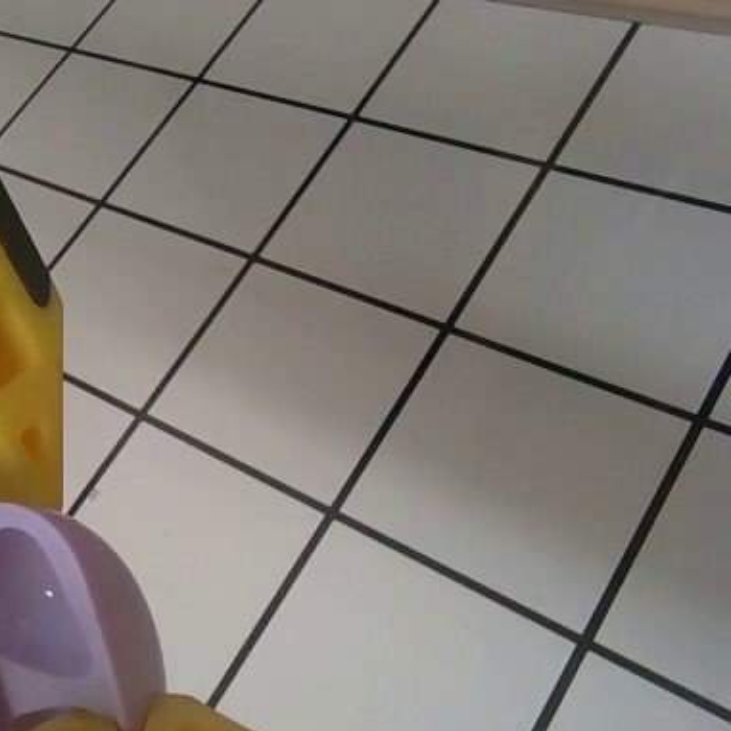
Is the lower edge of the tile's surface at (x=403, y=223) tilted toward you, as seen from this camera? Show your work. Normal (right, down, forward): x=-0.01, y=-0.53, z=-0.85
Result: yep
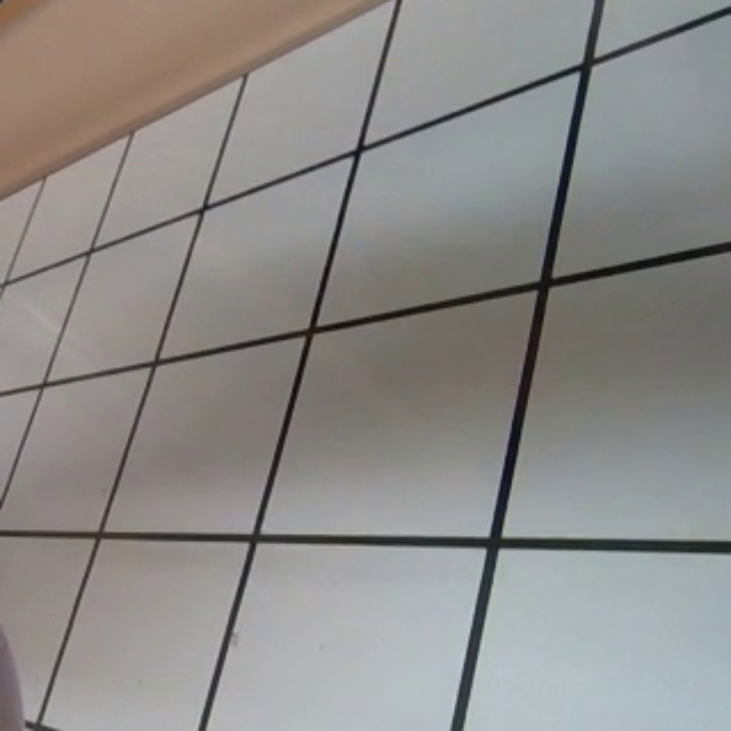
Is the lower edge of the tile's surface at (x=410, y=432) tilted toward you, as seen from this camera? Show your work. Normal (right, down, forward): x=-0.53, y=-0.49, z=-0.69
Result: yep
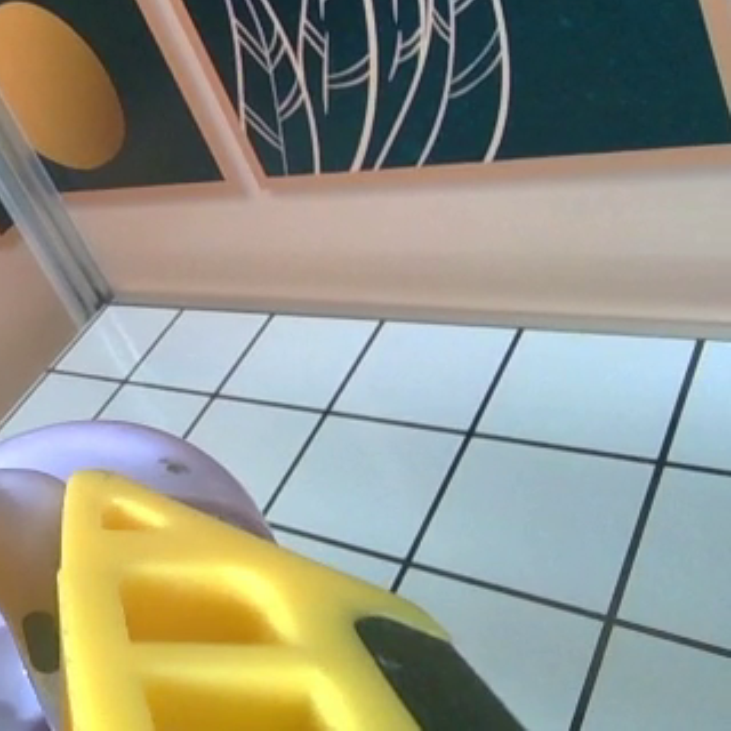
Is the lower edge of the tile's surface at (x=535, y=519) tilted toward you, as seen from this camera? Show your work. Normal (right, down, forward): x=-0.31, y=-0.73, z=-0.61
Result: yep
